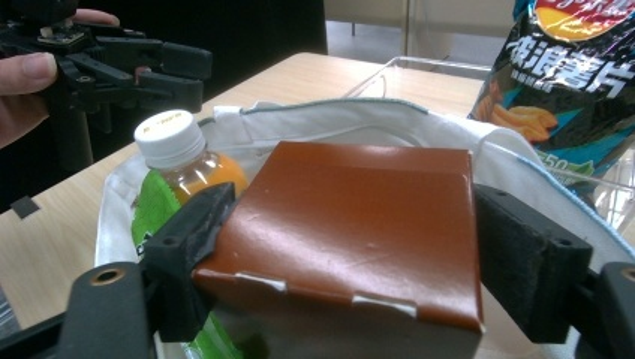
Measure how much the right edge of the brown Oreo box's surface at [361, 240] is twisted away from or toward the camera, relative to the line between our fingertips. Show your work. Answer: Normal (right, down, forward): [-0.10, -0.79, -0.61]
Line between the fingertips: [1.00, 0.01, 0.01]
Result: toward by 6 degrees
